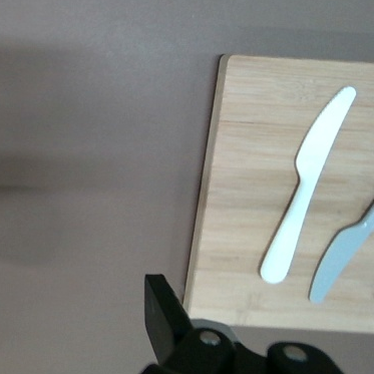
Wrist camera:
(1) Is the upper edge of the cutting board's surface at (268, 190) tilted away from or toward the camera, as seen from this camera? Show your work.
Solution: Normal (right, down, forward): x=0.30, y=0.32, z=-0.90
Result: Toward the camera
